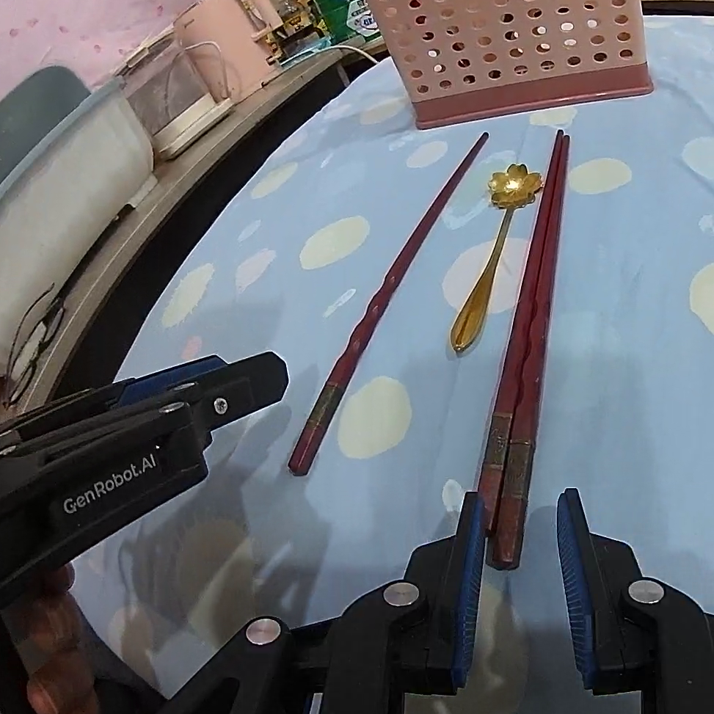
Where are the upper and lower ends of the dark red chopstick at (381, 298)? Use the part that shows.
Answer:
(487, 133) and (294, 474)
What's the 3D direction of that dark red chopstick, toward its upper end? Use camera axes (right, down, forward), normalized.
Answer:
x=0.42, y=-0.81, z=0.40
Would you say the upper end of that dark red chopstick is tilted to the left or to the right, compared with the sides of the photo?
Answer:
to the right
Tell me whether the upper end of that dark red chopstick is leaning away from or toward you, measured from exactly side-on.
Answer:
away from me
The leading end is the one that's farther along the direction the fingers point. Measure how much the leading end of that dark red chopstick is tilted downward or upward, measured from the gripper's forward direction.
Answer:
47 degrees upward
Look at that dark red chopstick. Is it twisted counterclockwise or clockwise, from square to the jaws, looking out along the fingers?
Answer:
clockwise
